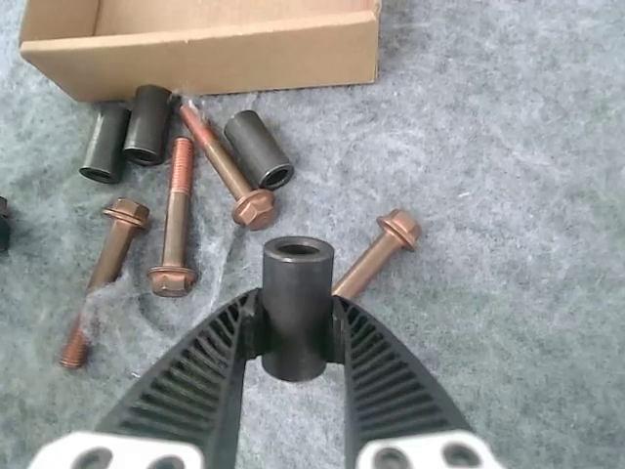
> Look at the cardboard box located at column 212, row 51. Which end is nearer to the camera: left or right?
The right end.
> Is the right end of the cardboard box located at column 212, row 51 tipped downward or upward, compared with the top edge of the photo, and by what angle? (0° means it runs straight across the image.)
1° upward.
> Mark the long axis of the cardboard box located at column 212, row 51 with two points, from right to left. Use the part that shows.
column 377, row 49 and column 21, row 56
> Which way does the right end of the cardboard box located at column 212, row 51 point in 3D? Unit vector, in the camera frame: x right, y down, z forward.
x=0.98, y=0.06, z=-0.19
